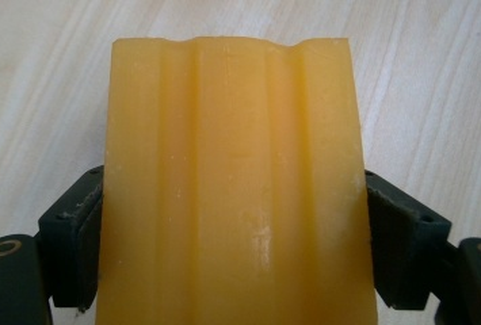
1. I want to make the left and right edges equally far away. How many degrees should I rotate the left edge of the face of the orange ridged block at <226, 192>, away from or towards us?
turn it 4 degrees away from us
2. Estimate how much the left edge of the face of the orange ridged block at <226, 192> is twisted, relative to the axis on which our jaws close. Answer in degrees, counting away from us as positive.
1
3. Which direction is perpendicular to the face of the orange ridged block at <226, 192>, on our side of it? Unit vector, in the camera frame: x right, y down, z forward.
x=0.12, y=-0.17, z=-0.98
